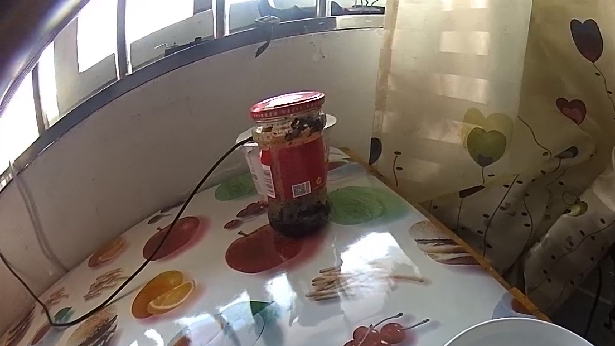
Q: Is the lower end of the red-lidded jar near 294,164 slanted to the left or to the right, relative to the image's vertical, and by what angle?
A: 5 degrees to the right
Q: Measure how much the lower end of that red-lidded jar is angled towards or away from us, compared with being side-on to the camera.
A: 20 degrees away from us
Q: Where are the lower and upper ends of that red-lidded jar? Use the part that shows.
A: 302,236 and 289,93
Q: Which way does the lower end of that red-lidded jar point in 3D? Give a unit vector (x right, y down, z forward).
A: [0.12, 0.93, 0.36]
